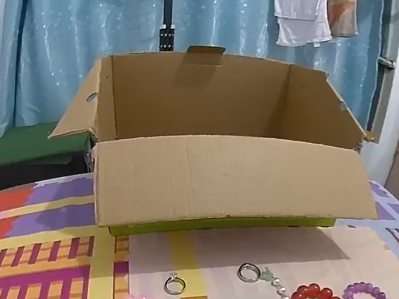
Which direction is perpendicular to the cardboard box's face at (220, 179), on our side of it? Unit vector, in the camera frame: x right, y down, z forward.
x=0.14, y=-0.56, z=-0.82

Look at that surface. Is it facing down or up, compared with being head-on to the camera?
up

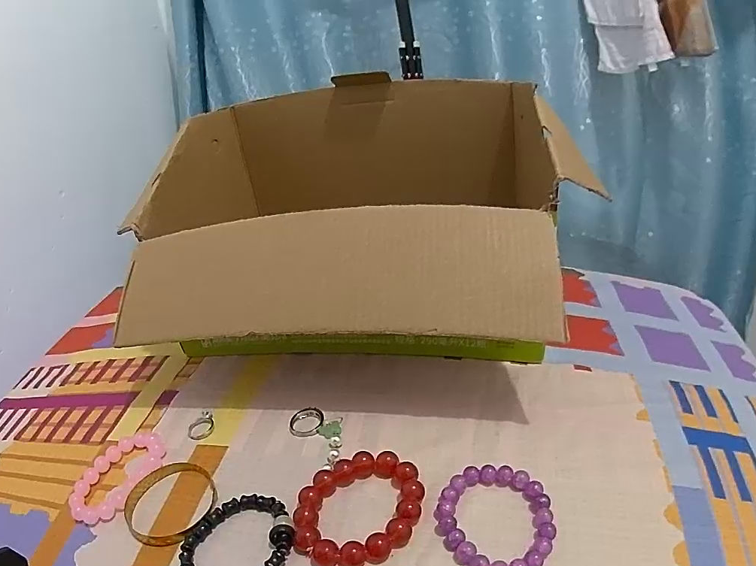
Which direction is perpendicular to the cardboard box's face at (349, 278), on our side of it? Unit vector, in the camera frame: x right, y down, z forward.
x=-0.18, y=-0.46, z=-0.87

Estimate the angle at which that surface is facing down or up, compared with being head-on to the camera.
29 deg up

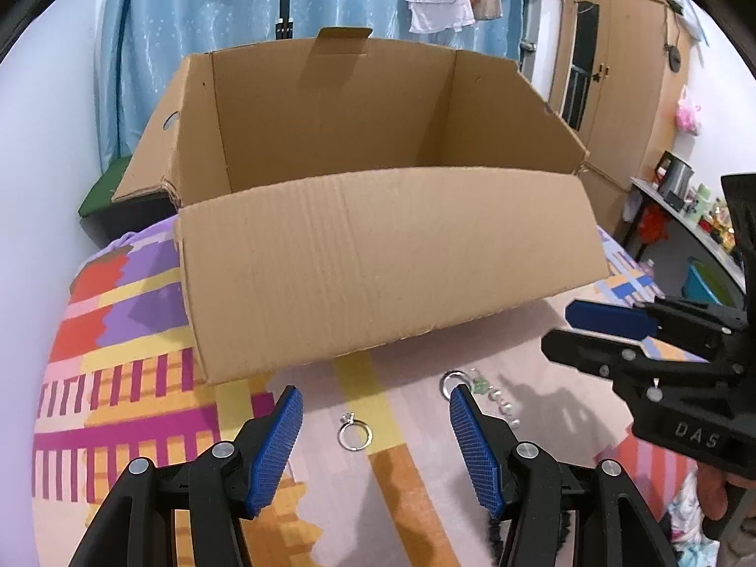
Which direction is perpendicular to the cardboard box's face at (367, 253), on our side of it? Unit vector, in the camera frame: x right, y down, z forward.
x=0.25, y=-0.17, z=-0.95

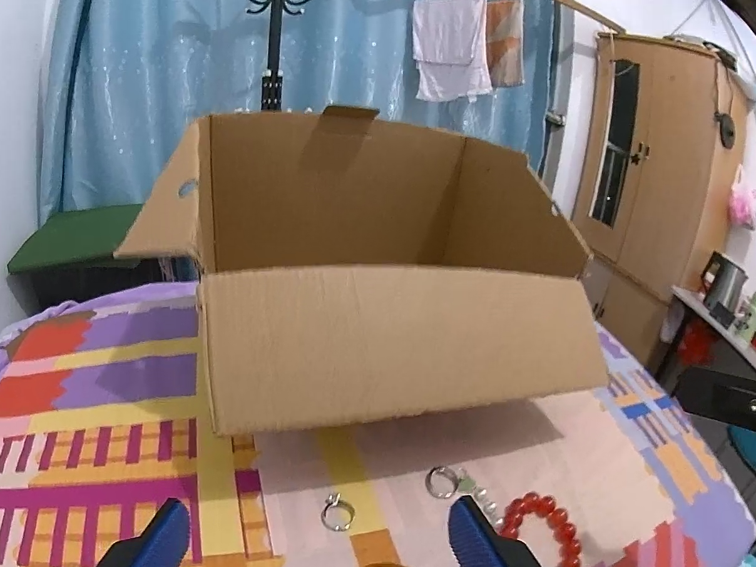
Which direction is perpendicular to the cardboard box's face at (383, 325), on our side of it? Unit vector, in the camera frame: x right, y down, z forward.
x=0.31, y=-0.46, z=-0.83

